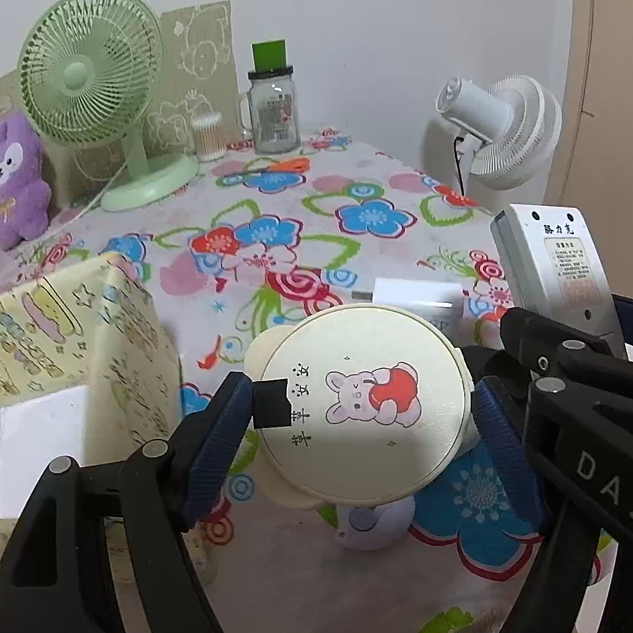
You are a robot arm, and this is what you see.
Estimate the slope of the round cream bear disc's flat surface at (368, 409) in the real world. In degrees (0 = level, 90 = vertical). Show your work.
Normal (right, down, forward): (-0.16, -0.50, -0.85)
Up: (-0.10, -0.70, -0.71)
Result: 15 deg.
